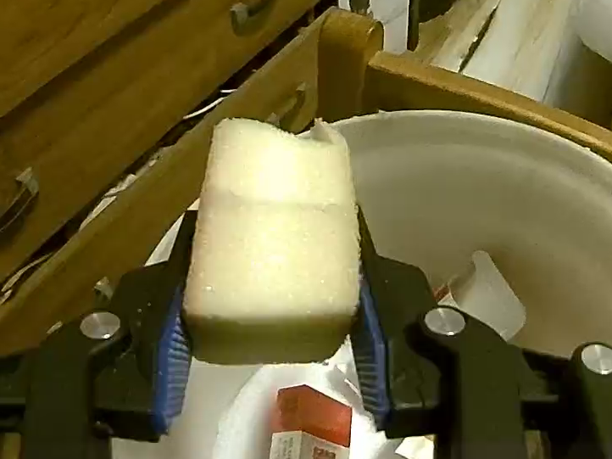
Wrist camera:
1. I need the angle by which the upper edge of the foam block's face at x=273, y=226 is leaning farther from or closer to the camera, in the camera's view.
34 degrees farther
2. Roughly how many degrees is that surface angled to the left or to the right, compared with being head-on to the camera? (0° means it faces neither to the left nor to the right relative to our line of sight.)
6 degrees right
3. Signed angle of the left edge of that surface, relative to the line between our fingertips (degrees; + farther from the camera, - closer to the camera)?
-5
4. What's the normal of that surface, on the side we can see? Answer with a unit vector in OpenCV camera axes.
[0.14, -0.56, -0.82]
